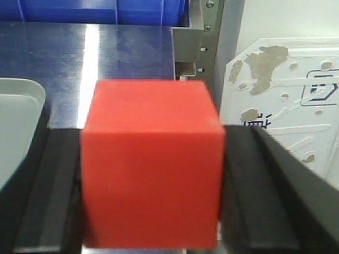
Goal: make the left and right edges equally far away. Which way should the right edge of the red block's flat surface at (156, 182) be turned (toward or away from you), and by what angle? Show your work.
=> Normal (right, down, forward): x=0.11, y=0.46, z=-0.88
Result: Turn it toward me by 6°.
